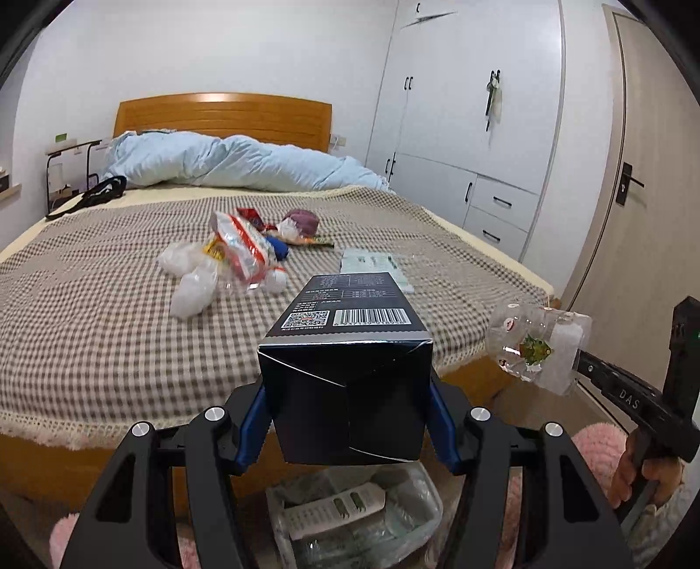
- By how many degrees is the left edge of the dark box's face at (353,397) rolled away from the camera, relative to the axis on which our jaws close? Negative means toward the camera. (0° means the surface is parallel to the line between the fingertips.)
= 2
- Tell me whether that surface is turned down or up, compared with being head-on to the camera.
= down
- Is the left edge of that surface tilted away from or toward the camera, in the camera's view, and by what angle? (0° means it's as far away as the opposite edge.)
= 0°
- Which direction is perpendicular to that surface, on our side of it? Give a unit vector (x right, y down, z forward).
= (-0.02, 0.16, -0.99)
